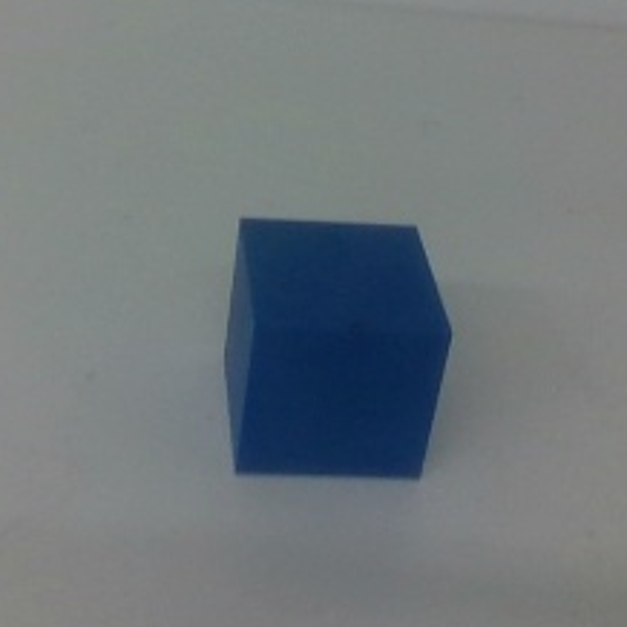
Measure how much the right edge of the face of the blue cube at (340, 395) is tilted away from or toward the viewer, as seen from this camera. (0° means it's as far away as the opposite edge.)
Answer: away by 7 degrees
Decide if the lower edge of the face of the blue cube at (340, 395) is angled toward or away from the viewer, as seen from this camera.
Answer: away
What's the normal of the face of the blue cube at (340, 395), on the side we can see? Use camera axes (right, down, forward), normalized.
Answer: (0.07, 0.68, -0.73)
